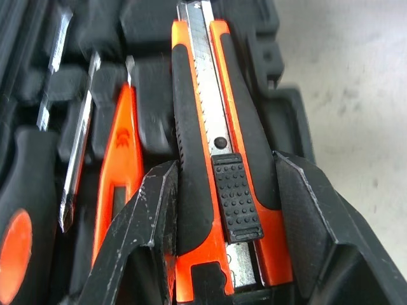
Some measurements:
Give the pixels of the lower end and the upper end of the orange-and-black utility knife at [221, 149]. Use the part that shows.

[247, 298] and [194, 0]

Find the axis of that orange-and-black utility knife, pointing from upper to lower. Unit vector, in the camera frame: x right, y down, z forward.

(0.12, 0.86, -0.49)

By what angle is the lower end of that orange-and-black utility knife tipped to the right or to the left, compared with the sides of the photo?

Right by 10 deg.

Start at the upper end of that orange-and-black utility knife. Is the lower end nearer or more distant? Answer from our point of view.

Nearer.

